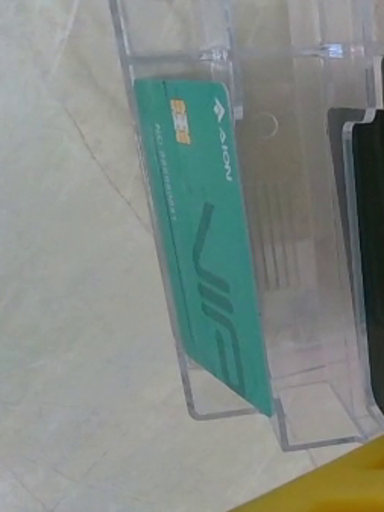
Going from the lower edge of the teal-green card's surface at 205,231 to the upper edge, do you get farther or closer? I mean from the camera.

closer

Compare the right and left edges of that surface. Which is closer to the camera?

the right edge

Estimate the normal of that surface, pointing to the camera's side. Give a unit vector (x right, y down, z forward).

(-0.88, 0.27, -0.38)

